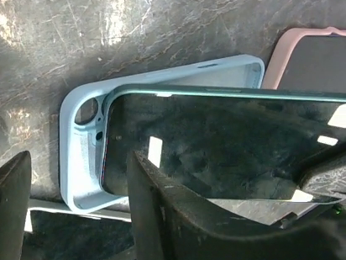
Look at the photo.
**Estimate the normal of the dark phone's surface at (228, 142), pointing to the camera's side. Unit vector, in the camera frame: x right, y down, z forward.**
[0.21, 0.53, -0.82]

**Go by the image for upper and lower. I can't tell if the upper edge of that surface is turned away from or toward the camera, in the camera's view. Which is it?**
toward

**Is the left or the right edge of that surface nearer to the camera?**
the left edge

